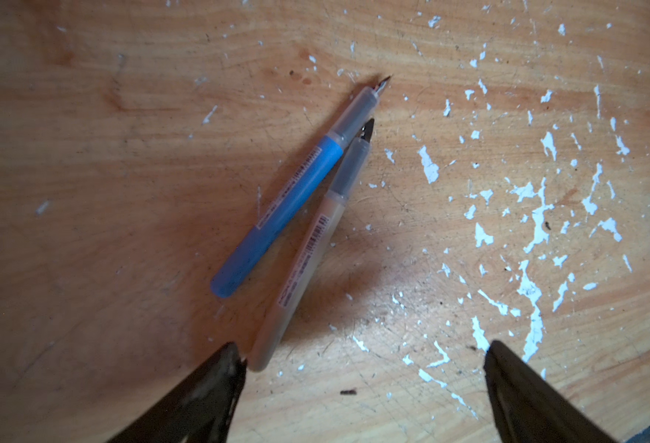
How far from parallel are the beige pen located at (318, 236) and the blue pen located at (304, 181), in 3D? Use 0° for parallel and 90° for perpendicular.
11 degrees

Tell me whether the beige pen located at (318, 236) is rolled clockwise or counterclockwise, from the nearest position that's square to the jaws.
CW

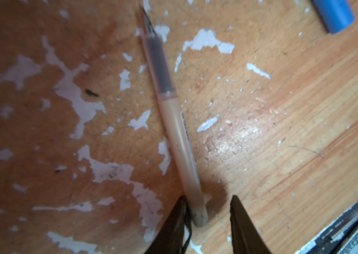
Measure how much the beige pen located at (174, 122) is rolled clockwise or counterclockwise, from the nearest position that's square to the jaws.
15 degrees CCW

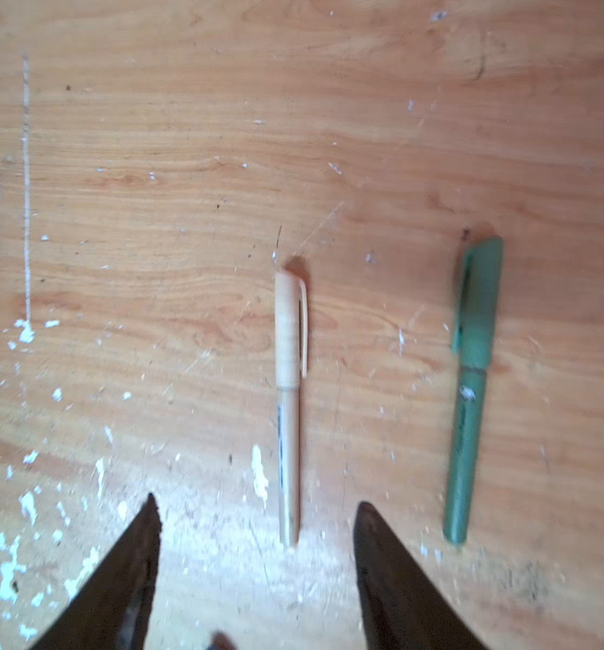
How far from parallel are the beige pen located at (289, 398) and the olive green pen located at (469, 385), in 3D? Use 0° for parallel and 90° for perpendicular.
4 degrees

